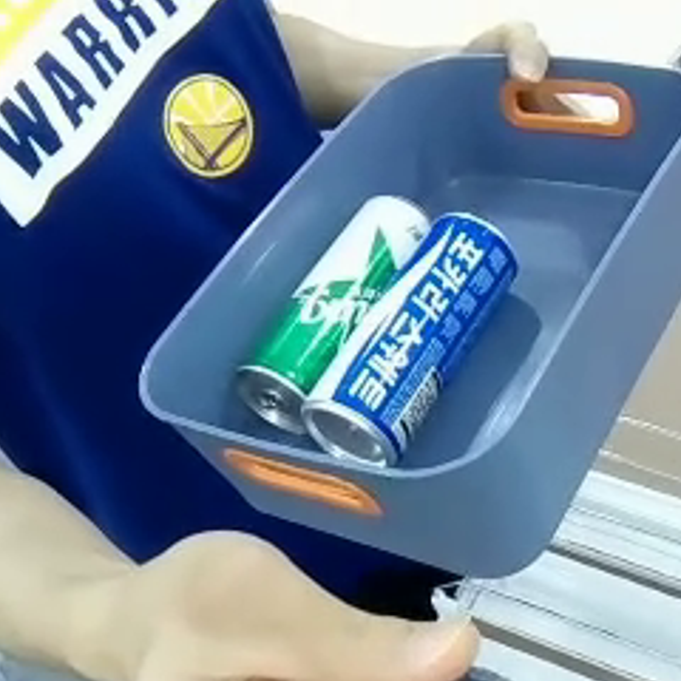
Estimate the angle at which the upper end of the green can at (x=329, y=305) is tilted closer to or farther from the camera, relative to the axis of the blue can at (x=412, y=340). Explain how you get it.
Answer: Ends: upper (x=408, y=200); lower (x=252, y=412)
Axis, lower to upper (right, down, forward): (0.52, -0.75, 0.41)
Other ends: upper (x=491, y=225); lower (x=335, y=456)
Other axis, lower to upper: (0.51, -0.74, 0.45)
Result: Closer to the camera by 2°
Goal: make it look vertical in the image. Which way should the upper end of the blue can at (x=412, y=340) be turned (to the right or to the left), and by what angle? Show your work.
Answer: Ends: upper (x=491, y=225); lower (x=335, y=456)
Result: Turn it to the left by 34°
